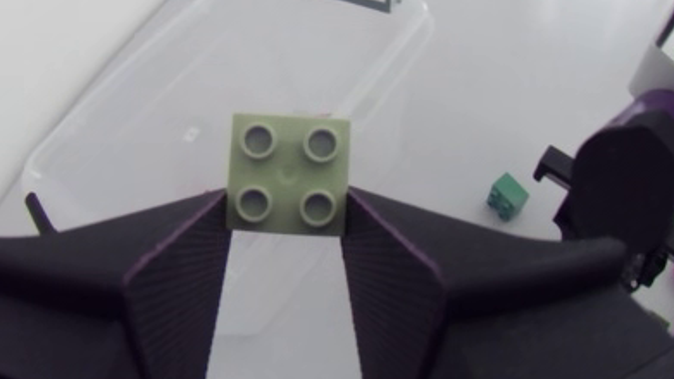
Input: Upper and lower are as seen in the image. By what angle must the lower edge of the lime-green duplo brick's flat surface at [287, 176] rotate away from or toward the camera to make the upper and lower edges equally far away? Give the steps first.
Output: Normal (right, down, forward): [0.11, 0.08, -0.99]
Result: Turn it toward the camera by 3 deg.
